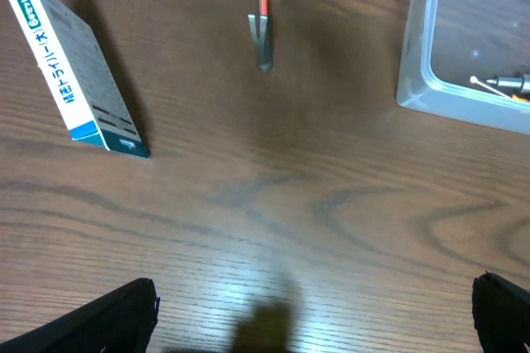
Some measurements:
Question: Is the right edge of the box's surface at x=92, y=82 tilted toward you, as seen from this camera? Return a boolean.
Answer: False

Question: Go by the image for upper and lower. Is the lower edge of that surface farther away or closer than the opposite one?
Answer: Closer.

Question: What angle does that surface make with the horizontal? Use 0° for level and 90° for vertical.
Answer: 85°.

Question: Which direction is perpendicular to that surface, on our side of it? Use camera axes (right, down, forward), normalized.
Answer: (0.90, -0.43, -0.09)

